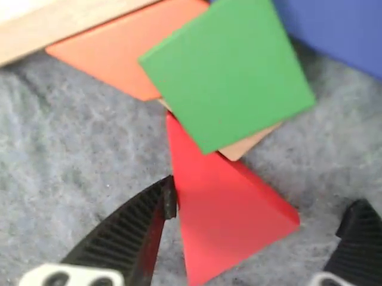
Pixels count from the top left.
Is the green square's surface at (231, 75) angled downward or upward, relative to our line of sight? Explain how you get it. Normal (right, down, forward): (-0.19, 0.49, -0.85)
Result: down
